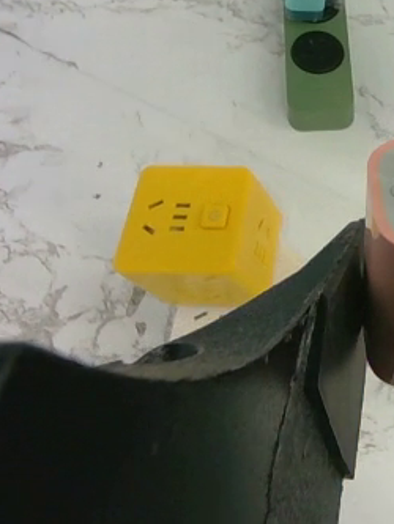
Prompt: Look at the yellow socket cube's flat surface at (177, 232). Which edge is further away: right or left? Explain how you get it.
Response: Normal (right, down, forward): [-0.37, -0.35, -0.86]
Result: the left edge

